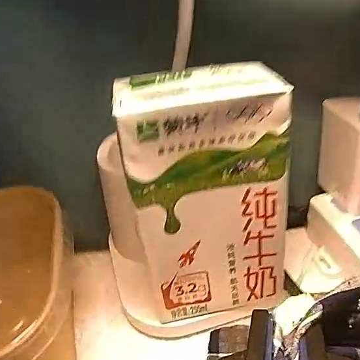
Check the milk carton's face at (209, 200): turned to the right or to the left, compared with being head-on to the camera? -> right
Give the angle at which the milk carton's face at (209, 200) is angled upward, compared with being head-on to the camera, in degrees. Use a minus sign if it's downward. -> -32
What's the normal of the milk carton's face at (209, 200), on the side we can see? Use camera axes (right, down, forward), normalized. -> x=0.14, y=0.48, z=-0.87
